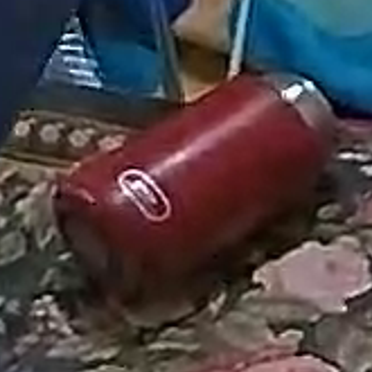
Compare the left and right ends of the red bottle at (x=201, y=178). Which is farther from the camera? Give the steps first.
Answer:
Ends: right (x=325, y=97); left (x=77, y=256)
Axis, left to right (right, down, forward): [0.74, -0.50, 0.45]
Result: Right
